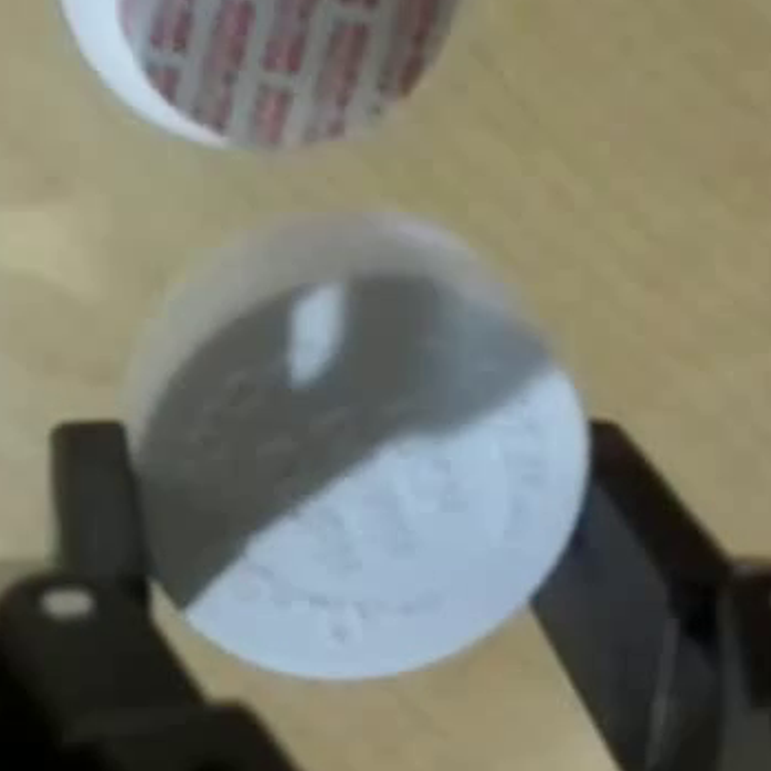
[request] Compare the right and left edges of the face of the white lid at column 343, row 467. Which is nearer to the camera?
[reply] Left
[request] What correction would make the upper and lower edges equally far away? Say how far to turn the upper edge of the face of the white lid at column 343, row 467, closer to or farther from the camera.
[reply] Turn it farther from the camera by 22°
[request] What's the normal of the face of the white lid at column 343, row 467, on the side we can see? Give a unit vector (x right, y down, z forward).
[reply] [0.25, 0.32, -0.92]
